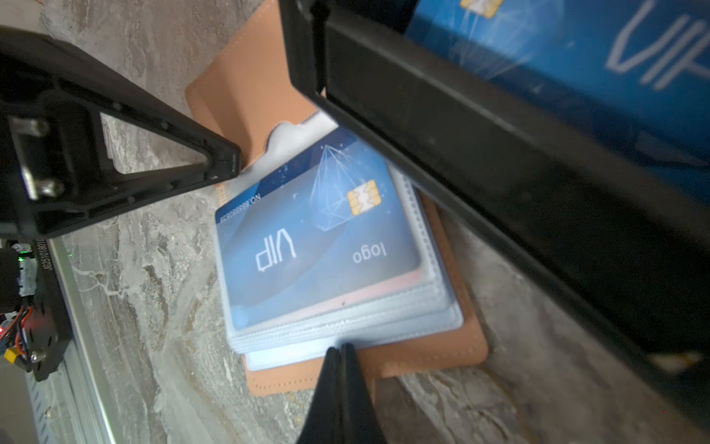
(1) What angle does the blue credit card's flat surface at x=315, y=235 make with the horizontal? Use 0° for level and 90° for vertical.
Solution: 3°
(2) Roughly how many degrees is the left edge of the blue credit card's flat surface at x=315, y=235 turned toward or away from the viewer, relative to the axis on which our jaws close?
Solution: 29° away
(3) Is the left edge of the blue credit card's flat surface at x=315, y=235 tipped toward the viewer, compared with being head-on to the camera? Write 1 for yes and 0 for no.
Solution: 0
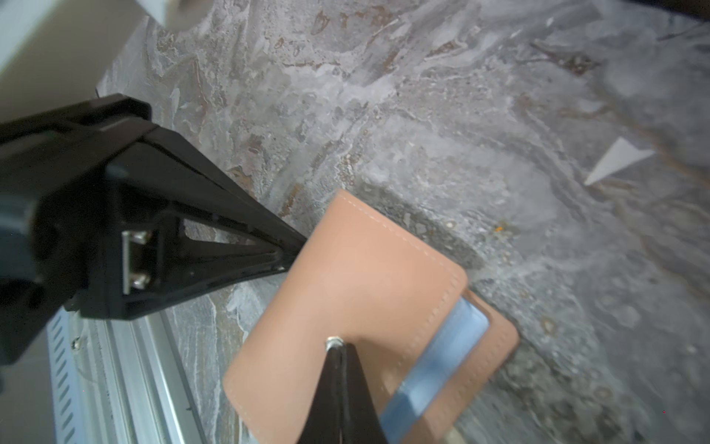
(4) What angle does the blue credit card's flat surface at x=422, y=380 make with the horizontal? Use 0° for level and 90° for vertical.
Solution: 19°
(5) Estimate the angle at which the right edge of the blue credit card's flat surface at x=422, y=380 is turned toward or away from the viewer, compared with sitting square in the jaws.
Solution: 10° toward
